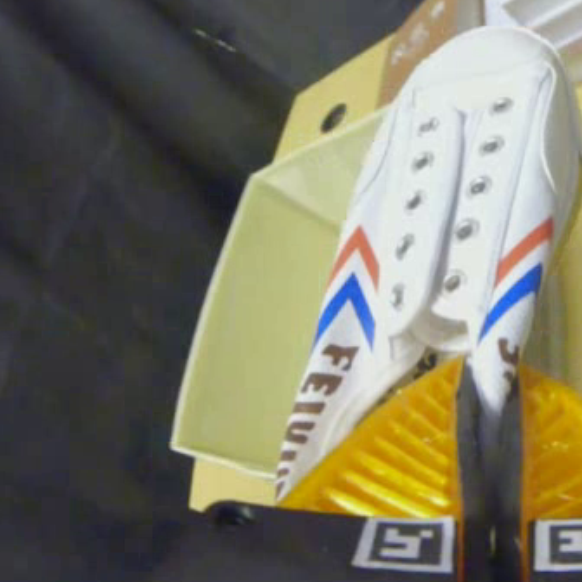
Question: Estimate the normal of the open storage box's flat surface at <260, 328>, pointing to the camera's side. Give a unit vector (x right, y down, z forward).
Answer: [0.55, -0.13, -0.82]

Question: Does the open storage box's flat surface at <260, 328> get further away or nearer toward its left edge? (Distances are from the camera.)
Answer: Nearer

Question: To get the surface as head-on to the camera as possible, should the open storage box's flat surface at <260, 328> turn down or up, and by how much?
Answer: Turn it 5 degrees down

